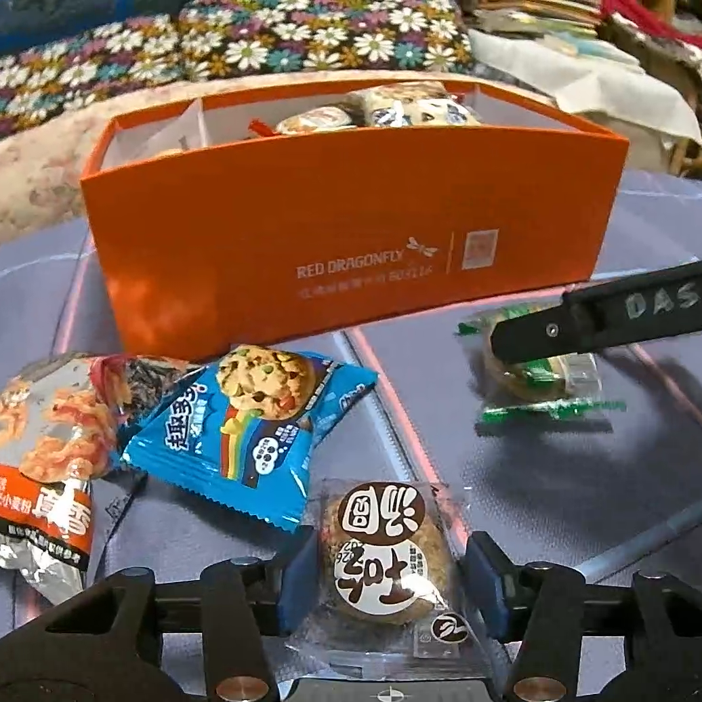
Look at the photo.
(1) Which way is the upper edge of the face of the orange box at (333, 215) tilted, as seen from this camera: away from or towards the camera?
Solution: towards
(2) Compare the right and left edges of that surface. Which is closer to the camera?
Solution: left
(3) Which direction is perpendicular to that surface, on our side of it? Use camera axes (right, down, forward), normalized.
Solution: [0.34, 0.58, -0.74]
